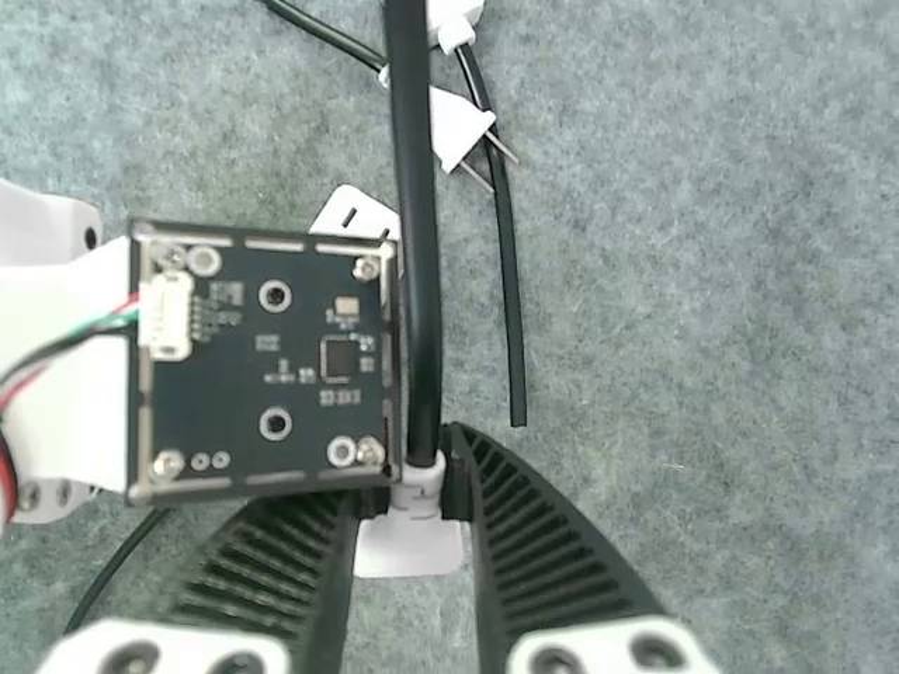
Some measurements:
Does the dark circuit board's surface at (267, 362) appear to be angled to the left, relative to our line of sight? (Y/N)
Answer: N
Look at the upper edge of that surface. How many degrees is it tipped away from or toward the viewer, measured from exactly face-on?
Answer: 2 deg toward
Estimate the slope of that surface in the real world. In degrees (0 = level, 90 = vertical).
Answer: 24 deg
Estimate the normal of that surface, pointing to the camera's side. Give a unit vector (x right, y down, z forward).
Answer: (0.45, -0.01, -0.89)
